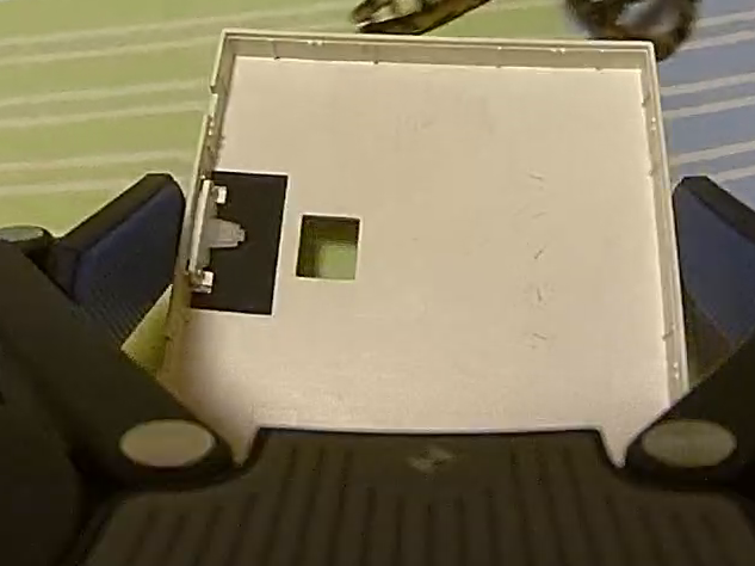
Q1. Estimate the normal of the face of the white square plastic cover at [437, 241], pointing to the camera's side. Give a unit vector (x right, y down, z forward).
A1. x=-0.09, y=-0.27, z=-0.96

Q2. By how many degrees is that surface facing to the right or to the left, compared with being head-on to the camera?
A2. 2 degrees left

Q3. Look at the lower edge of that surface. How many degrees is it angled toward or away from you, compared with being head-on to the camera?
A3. 18 degrees toward

